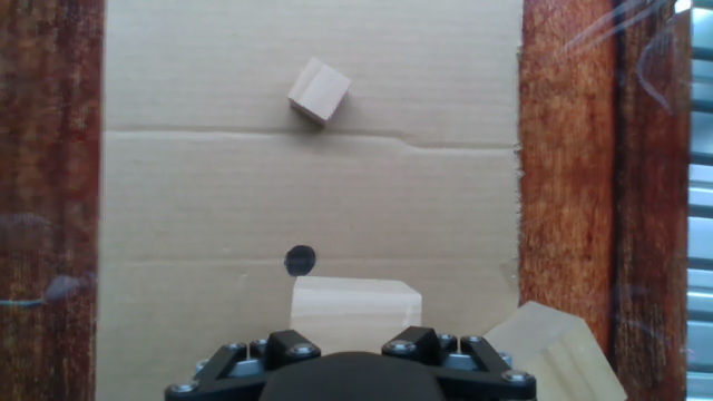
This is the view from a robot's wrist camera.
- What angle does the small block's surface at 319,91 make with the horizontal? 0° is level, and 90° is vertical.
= 2°
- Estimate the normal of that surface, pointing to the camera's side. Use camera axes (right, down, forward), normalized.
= [0.06, -0.01, -1.00]
